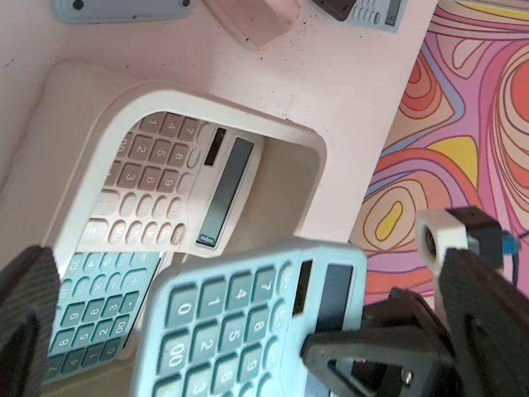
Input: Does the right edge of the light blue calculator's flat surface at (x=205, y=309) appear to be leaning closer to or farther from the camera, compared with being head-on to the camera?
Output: farther
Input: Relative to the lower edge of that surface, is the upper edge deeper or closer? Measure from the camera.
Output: closer
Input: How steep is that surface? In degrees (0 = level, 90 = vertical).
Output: 20 deg
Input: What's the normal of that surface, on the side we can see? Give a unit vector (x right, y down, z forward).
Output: [0.49, 0.37, -0.79]
